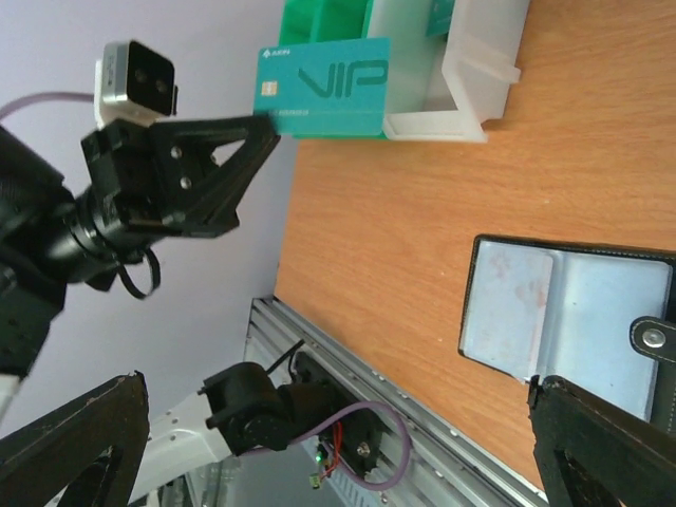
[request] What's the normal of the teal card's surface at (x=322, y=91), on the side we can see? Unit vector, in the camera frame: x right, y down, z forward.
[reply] [-0.40, 0.02, -0.92]
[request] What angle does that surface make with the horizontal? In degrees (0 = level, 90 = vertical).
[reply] 35 degrees
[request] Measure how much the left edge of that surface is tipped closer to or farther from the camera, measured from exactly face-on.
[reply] farther by 27 degrees
